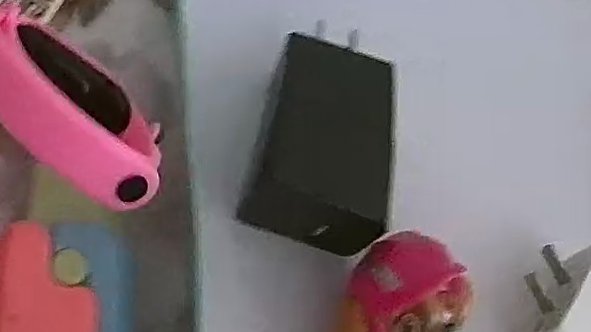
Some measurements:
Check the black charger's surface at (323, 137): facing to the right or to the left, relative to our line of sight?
To the right
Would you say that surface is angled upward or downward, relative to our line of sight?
Upward
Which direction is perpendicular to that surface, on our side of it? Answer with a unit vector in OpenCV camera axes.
(0.30, -0.39, -0.87)
